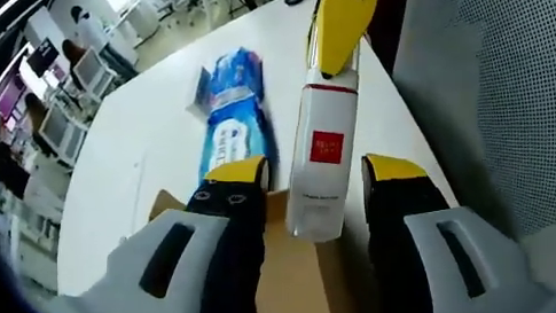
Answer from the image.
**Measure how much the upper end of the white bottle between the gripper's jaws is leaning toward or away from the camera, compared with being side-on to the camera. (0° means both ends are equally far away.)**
5° toward

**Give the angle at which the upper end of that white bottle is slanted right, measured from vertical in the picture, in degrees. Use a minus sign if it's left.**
8

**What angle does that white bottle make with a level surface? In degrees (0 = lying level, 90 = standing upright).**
27°

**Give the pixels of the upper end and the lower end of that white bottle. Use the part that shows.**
336,49 and 309,240

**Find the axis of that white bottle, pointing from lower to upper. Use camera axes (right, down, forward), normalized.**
(0.15, -0.98, -0.14)

